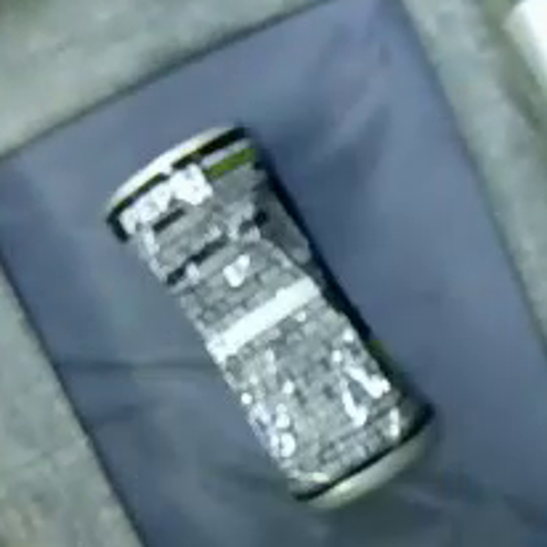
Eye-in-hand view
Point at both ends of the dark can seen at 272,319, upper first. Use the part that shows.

167,152 and 376,486

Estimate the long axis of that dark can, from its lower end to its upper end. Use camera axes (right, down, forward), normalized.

(-0.53, -0.85, 0.01)

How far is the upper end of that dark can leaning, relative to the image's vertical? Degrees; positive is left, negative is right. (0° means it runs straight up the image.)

32

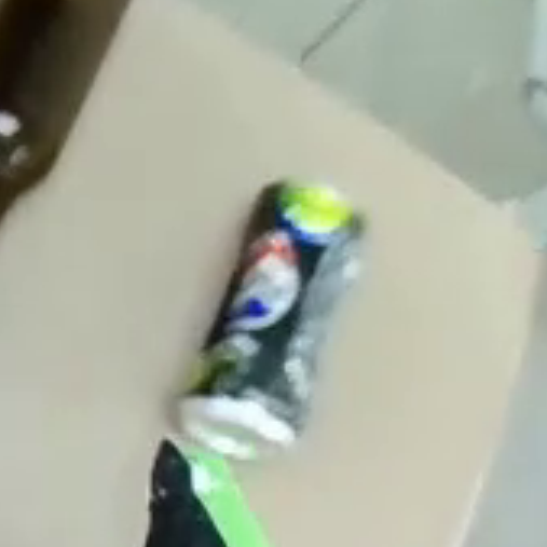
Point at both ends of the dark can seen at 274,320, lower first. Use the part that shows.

227,456 and 316,182

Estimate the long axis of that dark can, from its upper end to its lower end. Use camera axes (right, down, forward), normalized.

(-0.28, 0.85, -0.45)

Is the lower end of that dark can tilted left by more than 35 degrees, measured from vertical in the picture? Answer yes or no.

no

